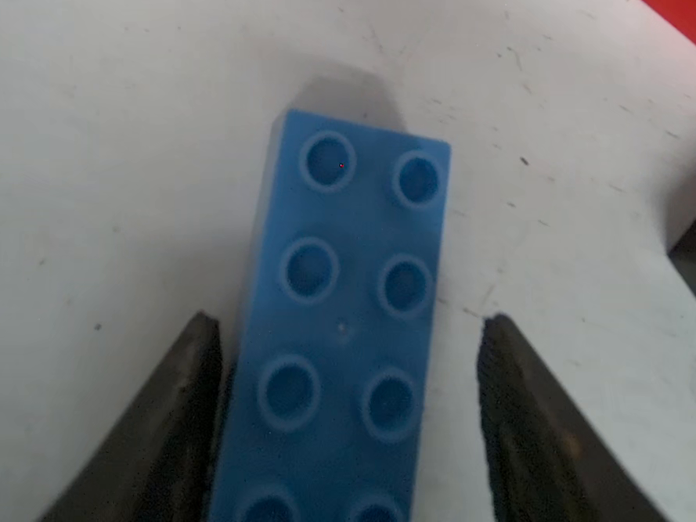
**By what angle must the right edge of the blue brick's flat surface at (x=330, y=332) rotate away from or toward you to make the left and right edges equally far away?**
turn it toward me by 13 degrees

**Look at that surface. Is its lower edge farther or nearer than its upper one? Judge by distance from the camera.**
farther

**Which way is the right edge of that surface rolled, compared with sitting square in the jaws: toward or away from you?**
away

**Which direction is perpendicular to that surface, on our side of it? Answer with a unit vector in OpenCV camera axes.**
(0.25, 0.10, -0.96)

